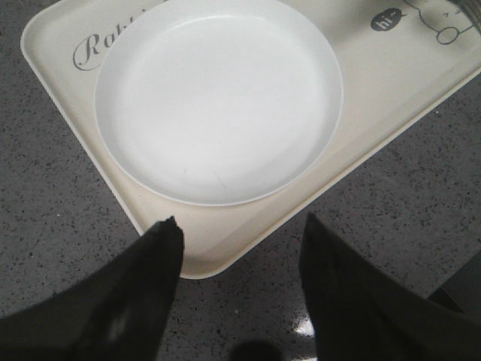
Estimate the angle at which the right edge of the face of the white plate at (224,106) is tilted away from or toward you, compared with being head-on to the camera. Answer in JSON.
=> {"direction": "toward", "degrees": 5}
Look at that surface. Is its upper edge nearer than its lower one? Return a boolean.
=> False
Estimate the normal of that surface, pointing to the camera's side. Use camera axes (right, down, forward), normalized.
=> x=-0.04, y=-0.32, z=-0.95
